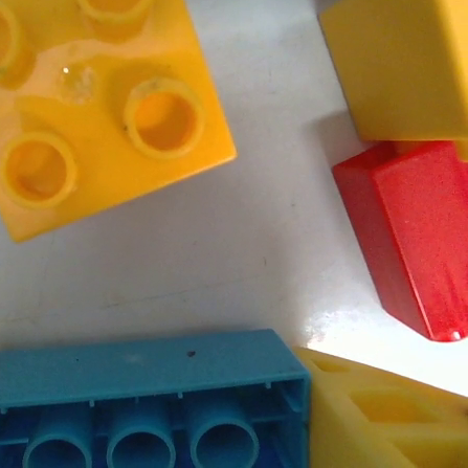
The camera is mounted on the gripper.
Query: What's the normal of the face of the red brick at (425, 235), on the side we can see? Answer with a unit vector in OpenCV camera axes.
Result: x=0.24, y=0.23, z=-0.94
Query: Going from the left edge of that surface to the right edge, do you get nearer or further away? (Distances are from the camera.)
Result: Further away
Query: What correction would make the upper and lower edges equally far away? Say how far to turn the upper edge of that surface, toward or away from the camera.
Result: Turn it 16° away from the camera
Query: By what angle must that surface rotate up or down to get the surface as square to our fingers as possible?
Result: Turn it 15° down
